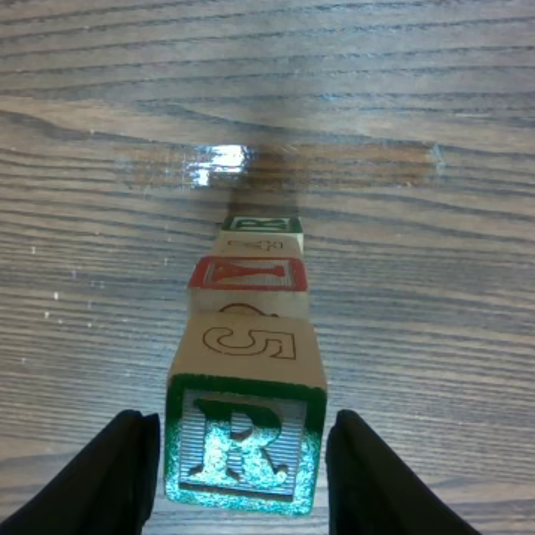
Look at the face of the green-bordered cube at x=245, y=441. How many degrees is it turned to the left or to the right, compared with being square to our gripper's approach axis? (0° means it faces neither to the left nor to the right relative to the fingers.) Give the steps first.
Normal (right, down, forward): [-0.04, 0.15, -0.99]
Fingers: [-0.07, -0.44, 0.90]
Result: 7 deg to the left

